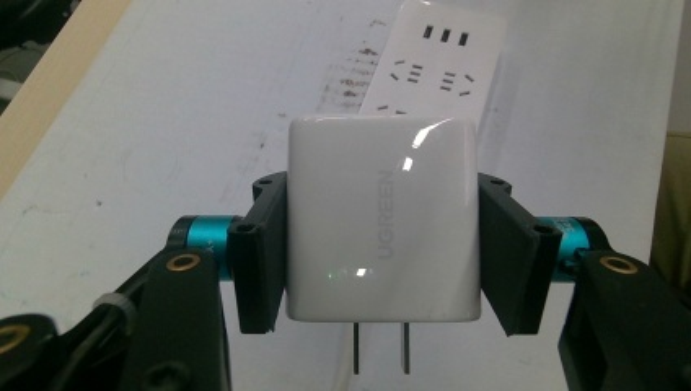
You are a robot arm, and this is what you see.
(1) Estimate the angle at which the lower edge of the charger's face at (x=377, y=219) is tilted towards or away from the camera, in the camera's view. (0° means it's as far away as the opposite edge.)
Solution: towards the camera by 2°
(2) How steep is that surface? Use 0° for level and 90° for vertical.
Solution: 13°
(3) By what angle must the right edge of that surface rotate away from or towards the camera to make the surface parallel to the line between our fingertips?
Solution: turn it away from the camera by 3°
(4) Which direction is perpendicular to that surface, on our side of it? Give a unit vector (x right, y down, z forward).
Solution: (-0.05, -0.11, -0.99)
